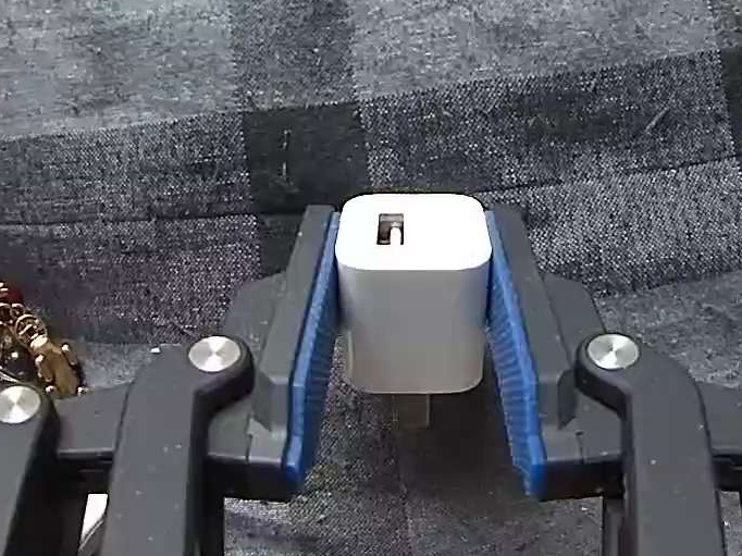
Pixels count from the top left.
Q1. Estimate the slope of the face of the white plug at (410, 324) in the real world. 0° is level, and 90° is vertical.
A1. 32°

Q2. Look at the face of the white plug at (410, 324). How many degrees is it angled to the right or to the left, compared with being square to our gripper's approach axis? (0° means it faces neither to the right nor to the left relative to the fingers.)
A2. Left by 1°

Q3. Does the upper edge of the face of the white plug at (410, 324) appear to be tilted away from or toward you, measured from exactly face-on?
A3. Toward

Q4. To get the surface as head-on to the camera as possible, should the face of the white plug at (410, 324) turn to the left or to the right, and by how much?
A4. Turn it right by 2°

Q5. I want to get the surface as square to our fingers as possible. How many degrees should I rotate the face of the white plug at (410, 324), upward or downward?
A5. Turn it up by 4°

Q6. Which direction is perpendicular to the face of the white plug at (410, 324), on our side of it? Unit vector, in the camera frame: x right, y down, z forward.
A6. x=-0.08, y=0.62, z=-0.78

